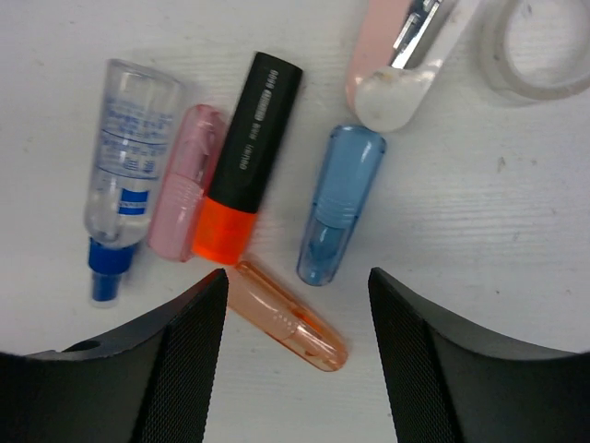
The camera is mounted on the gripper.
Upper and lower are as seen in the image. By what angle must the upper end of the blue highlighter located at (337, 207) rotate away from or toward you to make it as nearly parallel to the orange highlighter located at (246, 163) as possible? turn it away from me by 5 degrees
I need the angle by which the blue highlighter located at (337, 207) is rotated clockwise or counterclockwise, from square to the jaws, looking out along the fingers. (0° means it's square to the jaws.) CW by 18 degrees
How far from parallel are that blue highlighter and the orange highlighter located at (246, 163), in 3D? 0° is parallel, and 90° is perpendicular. 8 degrees
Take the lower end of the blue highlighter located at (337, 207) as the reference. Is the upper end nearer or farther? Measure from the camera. nearer
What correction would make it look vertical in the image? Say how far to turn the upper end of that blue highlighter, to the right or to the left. turn it left by 19 degrees
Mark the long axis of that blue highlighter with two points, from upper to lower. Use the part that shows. (365, 127) and (310, 284)
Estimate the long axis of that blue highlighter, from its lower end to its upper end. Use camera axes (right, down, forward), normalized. [0.27, -0.89, -0.37]
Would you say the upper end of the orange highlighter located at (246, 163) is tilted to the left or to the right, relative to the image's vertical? right
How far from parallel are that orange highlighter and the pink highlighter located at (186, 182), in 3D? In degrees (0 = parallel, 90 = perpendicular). 3 degrees
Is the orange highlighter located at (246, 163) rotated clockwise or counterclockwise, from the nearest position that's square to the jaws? CW
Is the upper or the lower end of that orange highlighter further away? lower
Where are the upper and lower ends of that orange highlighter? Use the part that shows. (284, 61) and (210, 259)
